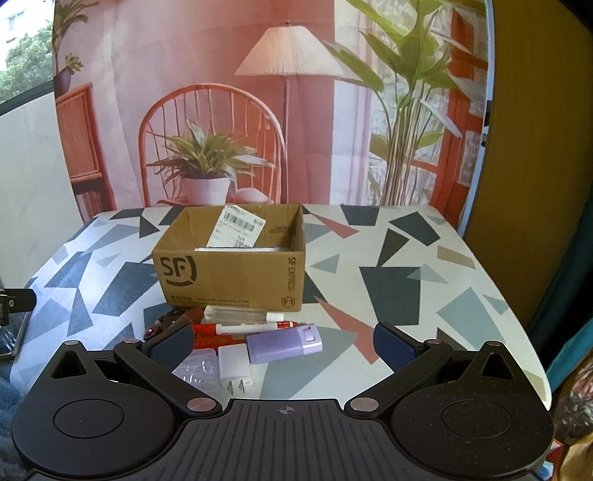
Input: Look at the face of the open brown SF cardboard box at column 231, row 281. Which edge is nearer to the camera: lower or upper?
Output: upper
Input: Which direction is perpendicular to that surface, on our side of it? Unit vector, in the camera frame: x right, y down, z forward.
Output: (0.01, 0.49, -0.87)
